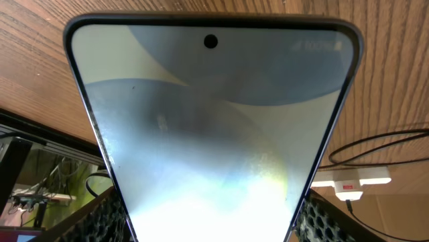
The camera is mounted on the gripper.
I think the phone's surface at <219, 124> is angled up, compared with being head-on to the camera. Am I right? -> Nope
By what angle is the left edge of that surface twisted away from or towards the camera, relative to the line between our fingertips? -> 2° away
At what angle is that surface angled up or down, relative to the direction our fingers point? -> 7° down
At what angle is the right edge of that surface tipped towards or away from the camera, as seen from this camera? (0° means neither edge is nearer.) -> 2° towards
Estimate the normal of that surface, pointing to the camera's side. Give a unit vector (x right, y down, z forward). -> x=-0.04, y=0.54, z=-0.84
